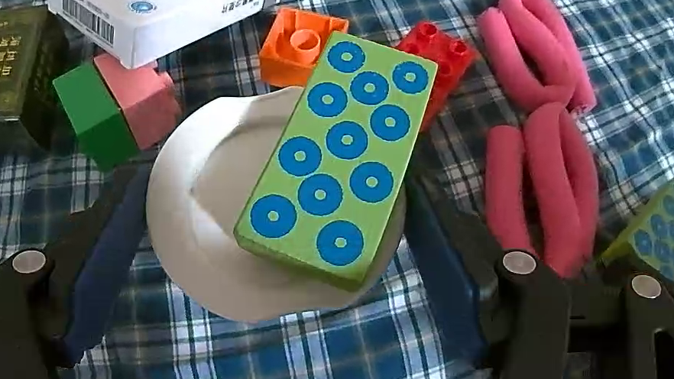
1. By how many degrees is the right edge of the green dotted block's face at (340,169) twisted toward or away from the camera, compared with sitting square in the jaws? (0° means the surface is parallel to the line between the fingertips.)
toward the camera by 3 degrees
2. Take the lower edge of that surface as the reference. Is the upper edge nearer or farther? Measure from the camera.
farther
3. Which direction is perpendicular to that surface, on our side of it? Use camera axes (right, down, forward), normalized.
x=0.08, y=-0.32, z=-0.94
